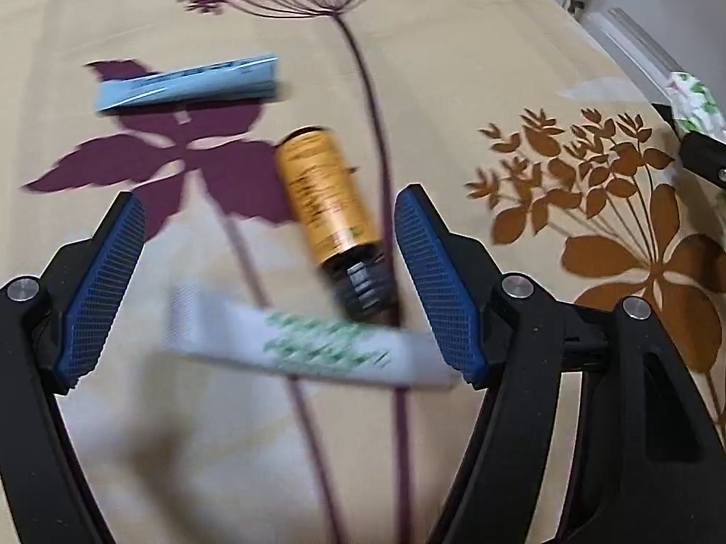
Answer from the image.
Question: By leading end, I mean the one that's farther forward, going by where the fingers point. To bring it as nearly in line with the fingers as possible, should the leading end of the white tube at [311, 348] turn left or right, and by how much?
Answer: turn it right by 74°

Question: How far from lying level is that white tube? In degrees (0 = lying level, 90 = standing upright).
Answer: 6°

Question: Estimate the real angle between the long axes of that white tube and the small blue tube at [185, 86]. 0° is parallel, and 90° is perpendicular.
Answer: 16°

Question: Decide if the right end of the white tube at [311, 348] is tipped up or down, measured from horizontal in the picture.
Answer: down

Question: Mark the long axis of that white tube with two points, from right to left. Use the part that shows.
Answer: [459, 363] and [166, 315]

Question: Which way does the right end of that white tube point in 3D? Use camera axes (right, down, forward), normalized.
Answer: x=0.99, y=0.14, z=0.02

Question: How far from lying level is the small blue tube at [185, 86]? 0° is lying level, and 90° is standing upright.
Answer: 7°

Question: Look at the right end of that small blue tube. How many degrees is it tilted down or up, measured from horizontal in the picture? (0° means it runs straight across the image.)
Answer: up by 6°

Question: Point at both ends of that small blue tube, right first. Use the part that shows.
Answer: [279, 76] and [92, 97]

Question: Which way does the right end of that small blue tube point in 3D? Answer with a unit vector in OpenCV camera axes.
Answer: x=0.99, y=-0.12, z=0.11

